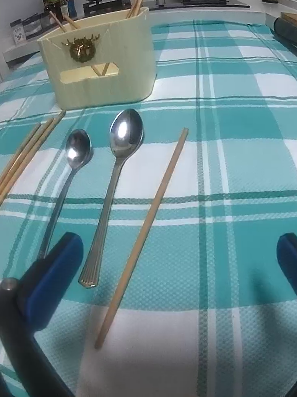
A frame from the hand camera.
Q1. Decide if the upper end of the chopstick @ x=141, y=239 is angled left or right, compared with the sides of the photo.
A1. right

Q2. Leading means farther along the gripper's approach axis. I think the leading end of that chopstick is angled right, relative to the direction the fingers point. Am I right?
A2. yes

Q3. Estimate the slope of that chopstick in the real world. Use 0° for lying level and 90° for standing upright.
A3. 1°

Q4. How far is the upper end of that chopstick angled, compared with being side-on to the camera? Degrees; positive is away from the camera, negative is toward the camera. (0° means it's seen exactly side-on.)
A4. 29

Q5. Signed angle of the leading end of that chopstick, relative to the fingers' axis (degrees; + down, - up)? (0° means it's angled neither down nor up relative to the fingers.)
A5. -31

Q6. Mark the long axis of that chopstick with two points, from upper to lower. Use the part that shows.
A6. x=187, y=128 and x=96, y=348

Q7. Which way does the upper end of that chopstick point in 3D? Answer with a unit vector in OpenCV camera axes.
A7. x=0.35, y=-0.77, z=0.53

